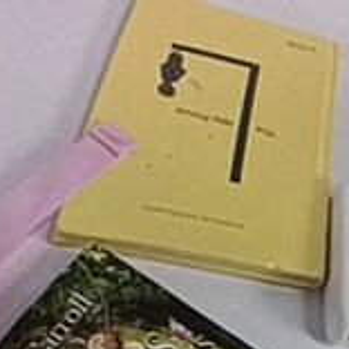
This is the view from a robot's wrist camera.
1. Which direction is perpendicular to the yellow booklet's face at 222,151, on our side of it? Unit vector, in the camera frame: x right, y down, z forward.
(0.20, -0.67, -0.72)
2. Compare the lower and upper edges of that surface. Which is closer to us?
lower
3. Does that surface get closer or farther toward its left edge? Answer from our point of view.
closer
